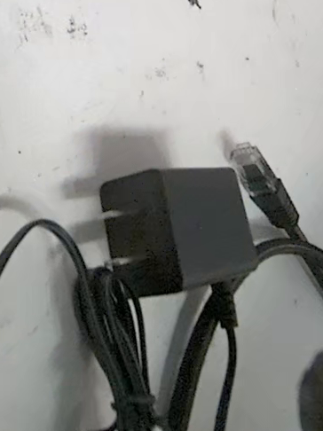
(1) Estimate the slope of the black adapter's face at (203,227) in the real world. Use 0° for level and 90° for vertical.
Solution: 1 degree
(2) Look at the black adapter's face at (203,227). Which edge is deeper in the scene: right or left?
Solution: right
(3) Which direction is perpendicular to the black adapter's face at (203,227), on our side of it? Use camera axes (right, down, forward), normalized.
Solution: (0.80, -0.16, -0.57)
